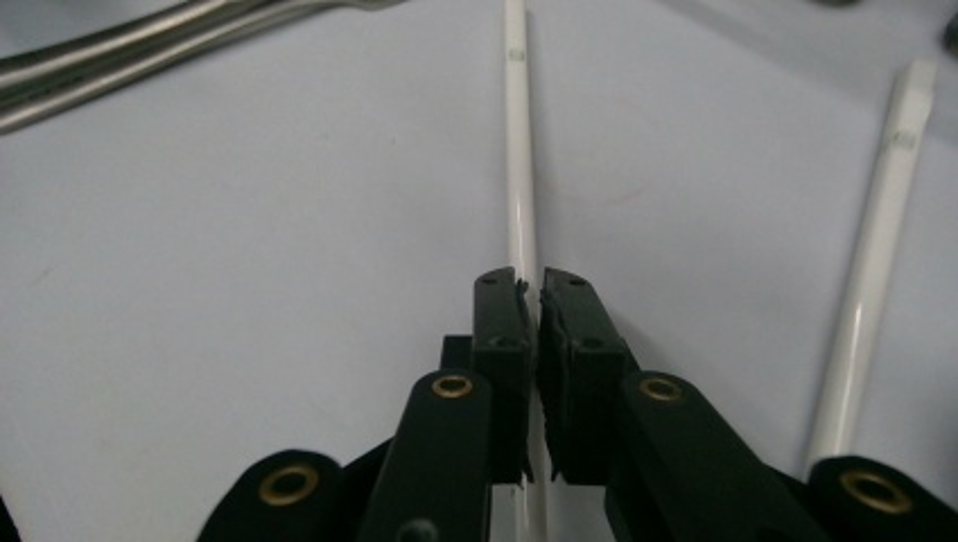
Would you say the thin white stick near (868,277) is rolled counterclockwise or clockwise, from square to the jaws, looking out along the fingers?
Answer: clockwise
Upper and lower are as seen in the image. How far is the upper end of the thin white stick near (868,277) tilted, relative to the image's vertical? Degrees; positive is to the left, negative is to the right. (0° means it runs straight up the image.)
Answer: -13
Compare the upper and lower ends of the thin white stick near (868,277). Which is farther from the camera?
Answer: the upper end
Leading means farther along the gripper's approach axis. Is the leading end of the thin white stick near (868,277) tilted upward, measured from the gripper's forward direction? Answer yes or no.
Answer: yes
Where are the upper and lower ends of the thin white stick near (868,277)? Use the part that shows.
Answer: (920,61) and (823,473)
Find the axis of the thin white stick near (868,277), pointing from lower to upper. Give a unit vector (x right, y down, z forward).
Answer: x=0.46, y=-0.82, z=0.33
